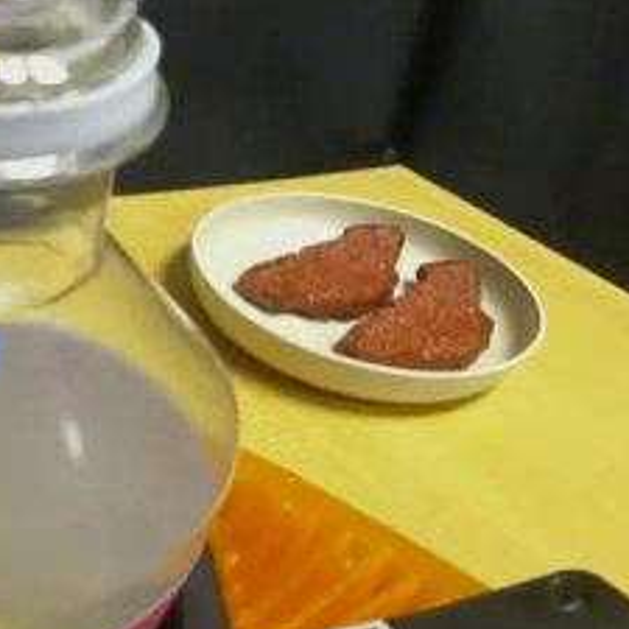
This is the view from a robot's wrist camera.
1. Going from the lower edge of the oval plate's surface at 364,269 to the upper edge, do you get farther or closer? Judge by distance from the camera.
farther
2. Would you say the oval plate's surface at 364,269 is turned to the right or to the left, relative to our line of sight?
right
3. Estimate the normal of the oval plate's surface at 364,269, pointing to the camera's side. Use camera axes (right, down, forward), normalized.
(0.30, -0.78, -0.55)
